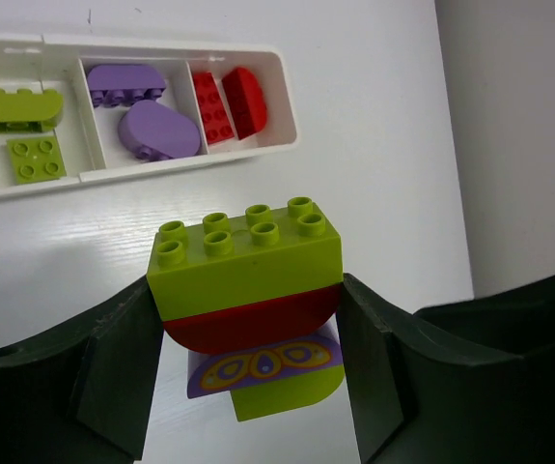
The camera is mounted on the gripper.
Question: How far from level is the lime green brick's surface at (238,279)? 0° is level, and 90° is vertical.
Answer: 38 degrees.

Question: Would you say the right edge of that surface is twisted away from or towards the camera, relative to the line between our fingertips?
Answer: Away from the camera.

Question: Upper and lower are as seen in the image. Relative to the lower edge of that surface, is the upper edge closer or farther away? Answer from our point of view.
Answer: Closer.

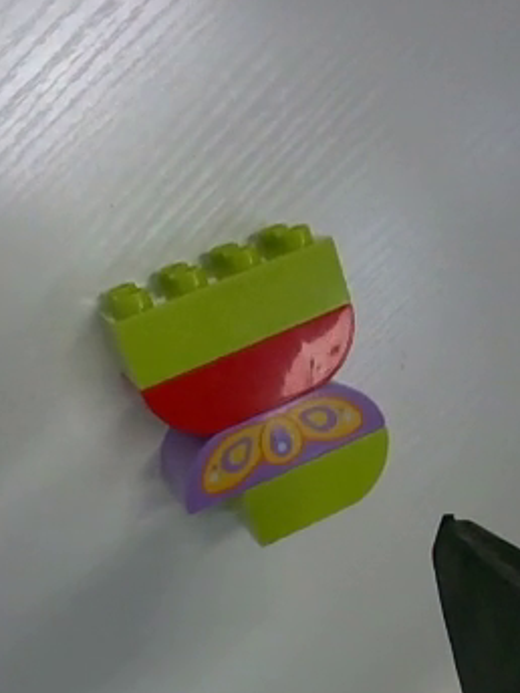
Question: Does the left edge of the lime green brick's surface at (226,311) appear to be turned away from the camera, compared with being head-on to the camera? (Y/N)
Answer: N

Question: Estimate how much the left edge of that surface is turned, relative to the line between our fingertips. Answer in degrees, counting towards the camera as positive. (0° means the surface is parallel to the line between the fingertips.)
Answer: 17

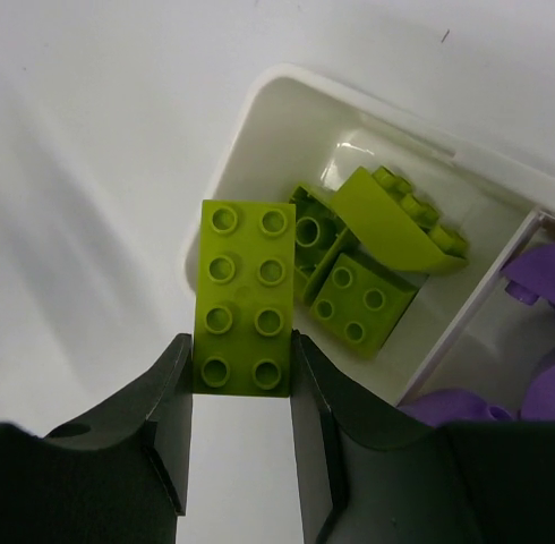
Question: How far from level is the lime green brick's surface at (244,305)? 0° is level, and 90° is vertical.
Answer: 39 degrees.

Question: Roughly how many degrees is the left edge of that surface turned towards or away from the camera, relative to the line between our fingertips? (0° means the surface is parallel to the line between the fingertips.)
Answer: 0 degrees.

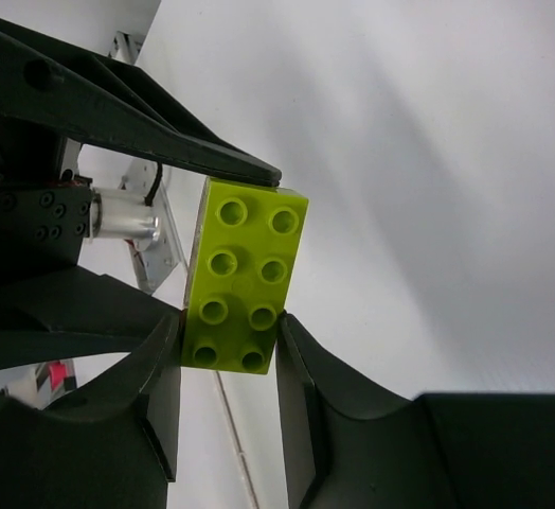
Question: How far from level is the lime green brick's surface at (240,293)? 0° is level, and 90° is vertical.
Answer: 61 degrees.

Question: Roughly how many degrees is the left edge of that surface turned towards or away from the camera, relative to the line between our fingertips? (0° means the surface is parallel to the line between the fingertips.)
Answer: 6 degrees towards the camera.

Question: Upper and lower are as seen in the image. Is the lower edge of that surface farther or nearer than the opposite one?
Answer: Farther.

